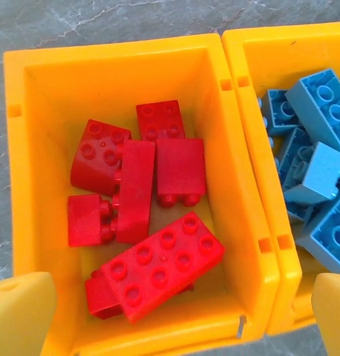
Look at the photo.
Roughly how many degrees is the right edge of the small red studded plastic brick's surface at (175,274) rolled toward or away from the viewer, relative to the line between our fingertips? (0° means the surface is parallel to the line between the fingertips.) 1 degree away from the viewer
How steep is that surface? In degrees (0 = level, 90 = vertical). 11 degrees
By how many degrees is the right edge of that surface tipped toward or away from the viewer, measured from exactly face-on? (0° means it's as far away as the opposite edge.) 2 degrees toward the viewer
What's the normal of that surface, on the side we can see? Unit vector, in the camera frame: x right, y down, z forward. x=-0.05, y=-0.39, z=-0.92
